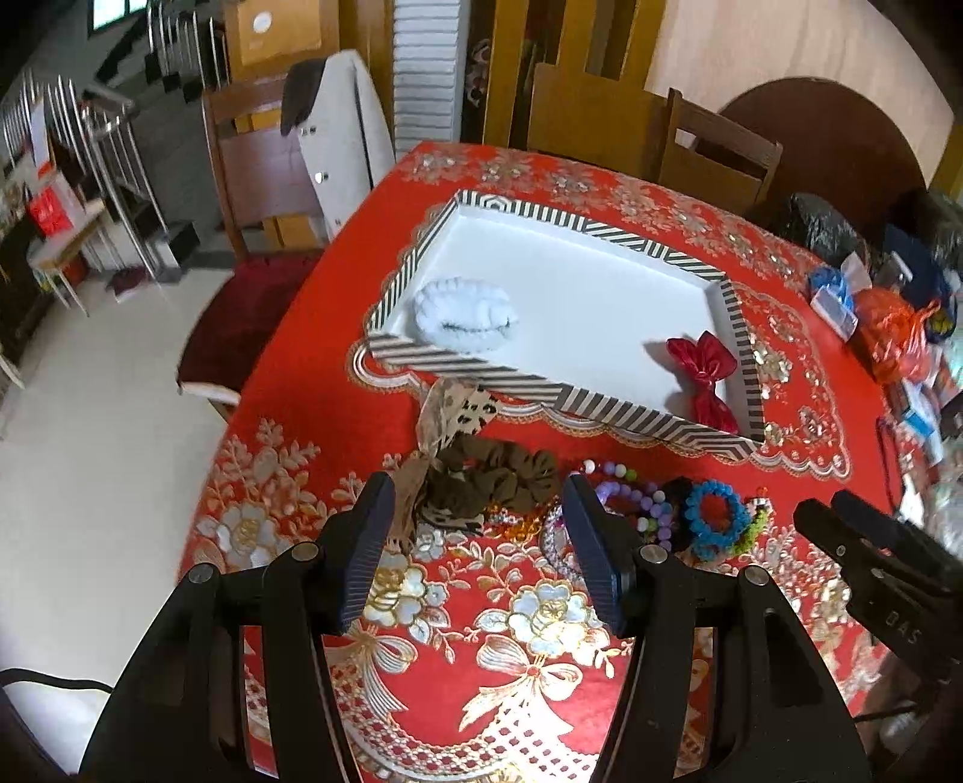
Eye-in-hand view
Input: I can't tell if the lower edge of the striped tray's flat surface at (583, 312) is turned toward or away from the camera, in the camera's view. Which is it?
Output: Toward the camera.
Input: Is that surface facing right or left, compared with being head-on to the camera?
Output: Right.
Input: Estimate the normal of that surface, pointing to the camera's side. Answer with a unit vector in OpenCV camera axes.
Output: (0.08, -0.52, -0.85)
